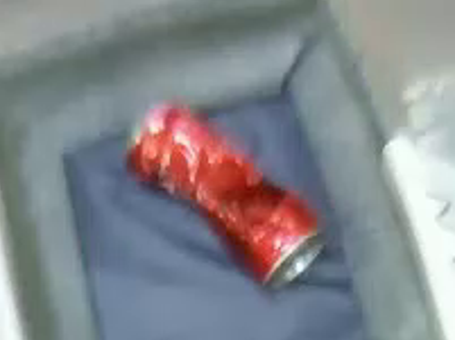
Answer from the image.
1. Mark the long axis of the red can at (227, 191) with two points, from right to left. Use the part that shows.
(309, 266) and (143, 120)
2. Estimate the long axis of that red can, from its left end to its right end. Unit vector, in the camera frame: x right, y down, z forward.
[0.68, 0.61, -0.41]
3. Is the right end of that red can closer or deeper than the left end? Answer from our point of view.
Closer.
